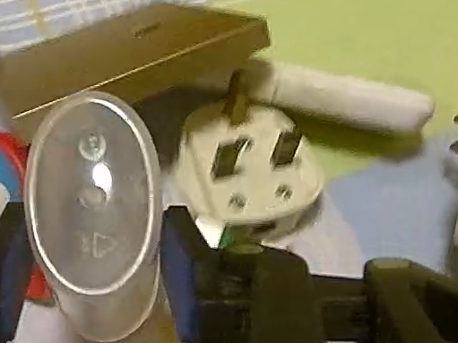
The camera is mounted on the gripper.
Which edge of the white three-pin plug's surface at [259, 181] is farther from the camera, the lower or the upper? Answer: the upper edge
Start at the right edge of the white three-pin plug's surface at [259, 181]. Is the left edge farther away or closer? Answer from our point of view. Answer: closer
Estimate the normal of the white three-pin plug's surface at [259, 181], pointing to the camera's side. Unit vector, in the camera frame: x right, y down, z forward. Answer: [0.20, -0.48, -0.86]
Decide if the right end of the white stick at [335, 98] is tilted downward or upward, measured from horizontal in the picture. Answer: downward
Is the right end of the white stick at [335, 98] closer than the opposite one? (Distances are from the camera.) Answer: no
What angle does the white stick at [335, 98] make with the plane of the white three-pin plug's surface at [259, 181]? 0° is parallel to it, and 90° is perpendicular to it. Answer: 1°
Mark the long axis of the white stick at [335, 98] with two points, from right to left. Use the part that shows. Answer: [431, 119] and [239, 76]
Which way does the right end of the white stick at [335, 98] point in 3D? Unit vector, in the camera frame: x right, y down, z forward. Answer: [0.97, 0.22, 0.08]
